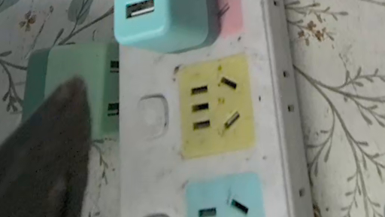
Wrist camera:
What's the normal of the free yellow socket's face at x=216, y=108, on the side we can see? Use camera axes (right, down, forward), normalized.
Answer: (-0.45, 0.04, -0.89)
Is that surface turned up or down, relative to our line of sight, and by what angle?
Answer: down by 3°
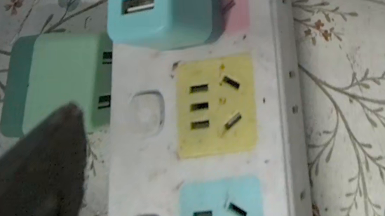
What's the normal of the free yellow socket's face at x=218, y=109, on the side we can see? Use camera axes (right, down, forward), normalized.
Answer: (-0.43, 0.07, -0.90)
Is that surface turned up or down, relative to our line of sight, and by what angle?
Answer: down by 5°
